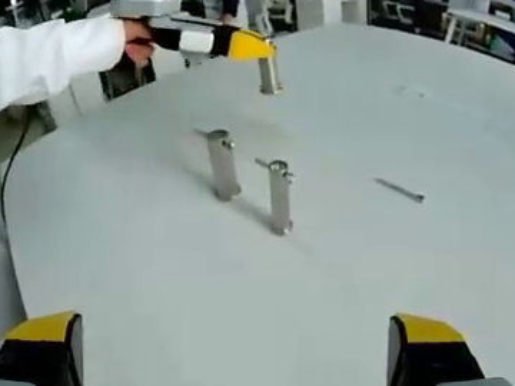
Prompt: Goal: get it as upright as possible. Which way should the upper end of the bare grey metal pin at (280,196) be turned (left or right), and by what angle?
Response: 0 deg.

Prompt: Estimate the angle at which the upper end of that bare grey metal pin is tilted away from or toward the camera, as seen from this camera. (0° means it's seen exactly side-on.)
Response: Toward the camera by 43 deg.

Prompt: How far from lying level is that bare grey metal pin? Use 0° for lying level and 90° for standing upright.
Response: 89 deg.

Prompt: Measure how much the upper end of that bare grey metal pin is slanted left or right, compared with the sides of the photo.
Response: Left by 2 deg.

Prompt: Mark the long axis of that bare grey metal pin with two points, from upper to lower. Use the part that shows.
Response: (278,158) and (281,235)

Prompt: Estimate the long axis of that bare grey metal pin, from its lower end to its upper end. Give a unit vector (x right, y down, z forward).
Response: [-0.08, -0.75, -0.66]

